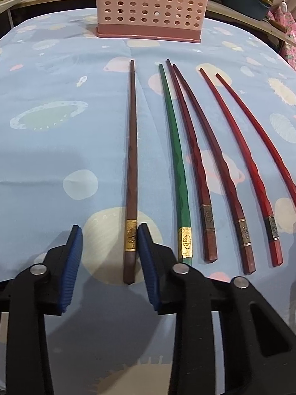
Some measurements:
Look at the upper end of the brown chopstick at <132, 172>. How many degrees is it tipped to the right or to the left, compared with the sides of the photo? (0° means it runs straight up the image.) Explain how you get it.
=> Ends: upper <131, 59>; lower <128, 284>
Result: 1° to the right
